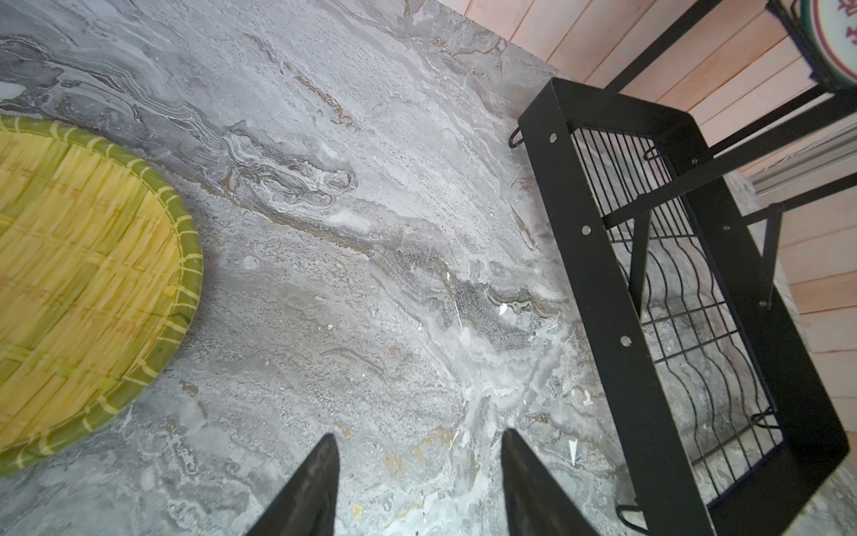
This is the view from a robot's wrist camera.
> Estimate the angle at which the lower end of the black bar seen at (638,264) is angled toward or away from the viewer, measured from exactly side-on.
away from the viewer by 3°
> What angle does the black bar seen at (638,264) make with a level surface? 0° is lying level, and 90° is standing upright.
23°
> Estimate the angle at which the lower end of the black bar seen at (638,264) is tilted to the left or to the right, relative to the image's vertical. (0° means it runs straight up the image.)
to the left by 4°
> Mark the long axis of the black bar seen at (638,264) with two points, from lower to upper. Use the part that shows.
(634,315) and (642,211)
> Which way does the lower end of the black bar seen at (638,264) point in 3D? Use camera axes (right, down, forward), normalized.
(-0.01, 1.00, 0.08)
